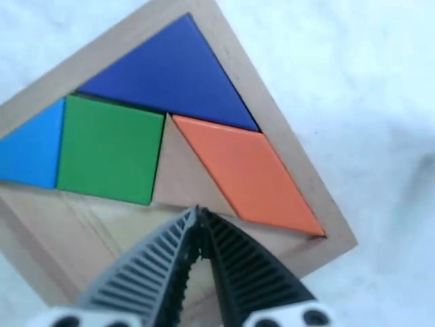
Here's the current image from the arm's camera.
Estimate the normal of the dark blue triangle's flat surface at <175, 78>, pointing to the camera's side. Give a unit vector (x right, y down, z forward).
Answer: x=0.02, y=0.19, z=-0.98
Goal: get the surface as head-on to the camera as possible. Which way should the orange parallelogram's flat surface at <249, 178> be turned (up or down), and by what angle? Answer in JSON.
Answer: {"turn": "up", "degrees": 15}
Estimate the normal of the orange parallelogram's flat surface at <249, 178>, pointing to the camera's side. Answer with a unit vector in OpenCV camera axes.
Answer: x=0.06, y=0.20, z=-0.98
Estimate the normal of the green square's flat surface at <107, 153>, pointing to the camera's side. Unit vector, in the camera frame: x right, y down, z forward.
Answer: x=0.03, y=0.21, z=-0.98
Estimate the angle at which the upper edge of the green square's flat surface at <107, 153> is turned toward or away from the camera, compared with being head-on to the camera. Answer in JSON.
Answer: {"direction": "toward", "degrees": 11}
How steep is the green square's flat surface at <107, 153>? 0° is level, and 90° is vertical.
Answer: 1 degree
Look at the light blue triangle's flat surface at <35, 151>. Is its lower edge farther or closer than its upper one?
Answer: farther
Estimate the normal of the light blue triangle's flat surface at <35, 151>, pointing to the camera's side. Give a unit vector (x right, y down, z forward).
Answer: x=0.01, y=0.20, z=-0.98
